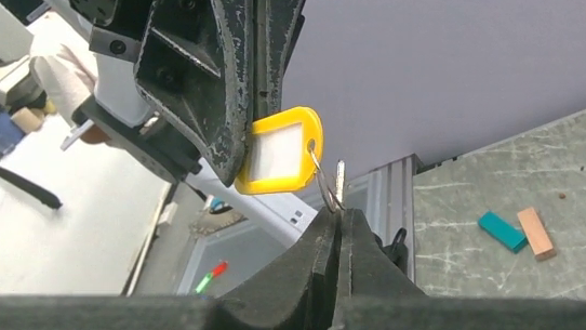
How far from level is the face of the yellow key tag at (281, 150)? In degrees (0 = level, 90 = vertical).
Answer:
35 degrees
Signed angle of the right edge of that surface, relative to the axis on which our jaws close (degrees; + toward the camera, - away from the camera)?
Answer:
46
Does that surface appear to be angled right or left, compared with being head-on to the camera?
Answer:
left
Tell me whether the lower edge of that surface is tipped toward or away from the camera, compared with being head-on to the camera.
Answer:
toward
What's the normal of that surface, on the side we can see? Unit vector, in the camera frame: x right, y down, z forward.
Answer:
[-0.81, -0.10, -0.57]
